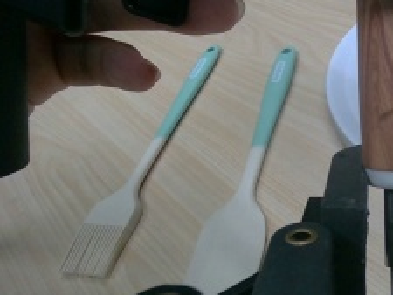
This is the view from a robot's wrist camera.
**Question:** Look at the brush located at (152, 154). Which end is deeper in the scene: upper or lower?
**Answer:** Upper

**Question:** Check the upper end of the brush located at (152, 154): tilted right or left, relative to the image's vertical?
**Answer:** Right

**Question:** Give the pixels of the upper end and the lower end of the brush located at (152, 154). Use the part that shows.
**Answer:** (215, 47) and (78, 278)

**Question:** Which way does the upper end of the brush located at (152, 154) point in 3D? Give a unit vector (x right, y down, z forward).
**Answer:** x=0.38, y=-0.79, z=0.48

